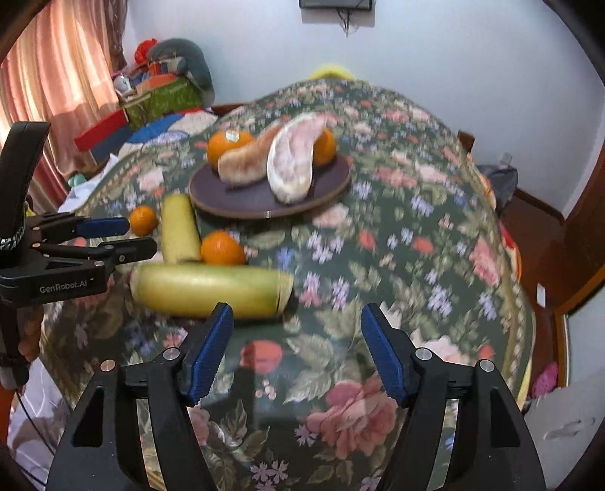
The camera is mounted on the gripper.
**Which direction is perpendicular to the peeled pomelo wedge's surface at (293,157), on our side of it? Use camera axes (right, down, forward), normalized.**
x=-0.16, y=-0.22, z=-0.96

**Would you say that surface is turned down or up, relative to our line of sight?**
up

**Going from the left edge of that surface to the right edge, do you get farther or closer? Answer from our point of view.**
closer

